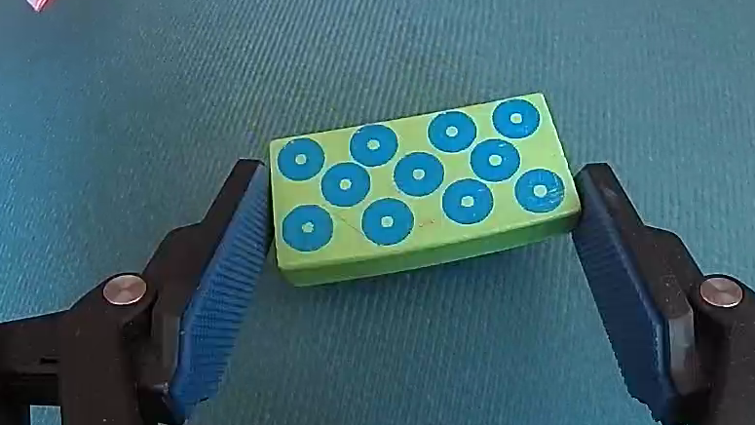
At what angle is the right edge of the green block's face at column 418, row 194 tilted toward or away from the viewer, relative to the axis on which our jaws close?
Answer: Toward by 3°.
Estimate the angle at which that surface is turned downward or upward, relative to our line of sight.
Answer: Up by 23°.
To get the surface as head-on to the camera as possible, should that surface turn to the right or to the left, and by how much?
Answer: Turn it right by 4°.
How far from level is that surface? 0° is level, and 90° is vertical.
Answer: 4°.
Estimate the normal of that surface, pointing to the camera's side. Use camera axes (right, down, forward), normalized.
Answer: x=-0.12, y=-0.36, z=-0.93
